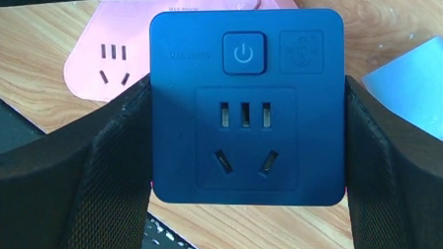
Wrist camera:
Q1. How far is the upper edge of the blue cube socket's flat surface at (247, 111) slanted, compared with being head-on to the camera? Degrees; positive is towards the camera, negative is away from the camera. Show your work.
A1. Normal (right, down, forward): x=-0.18, y=0.24, z=-0.95
Result: 12

